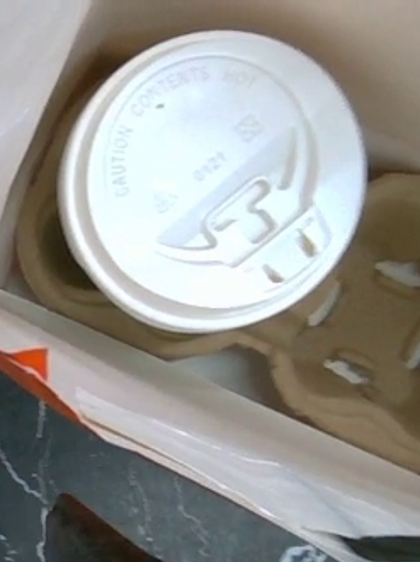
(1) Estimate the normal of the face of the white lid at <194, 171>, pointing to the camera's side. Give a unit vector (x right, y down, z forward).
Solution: (0.26, -0.09, -0.96)
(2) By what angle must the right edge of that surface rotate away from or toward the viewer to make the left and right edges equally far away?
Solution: turn it 14 degrees toward the viewer
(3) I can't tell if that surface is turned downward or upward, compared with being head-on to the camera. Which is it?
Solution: upward
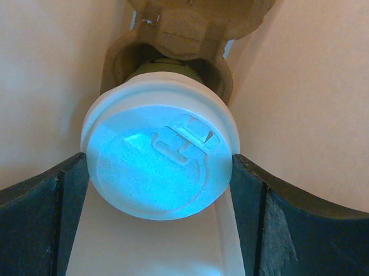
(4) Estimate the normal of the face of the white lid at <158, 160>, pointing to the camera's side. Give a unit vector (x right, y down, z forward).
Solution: (0.07, 0.41, -0.91)
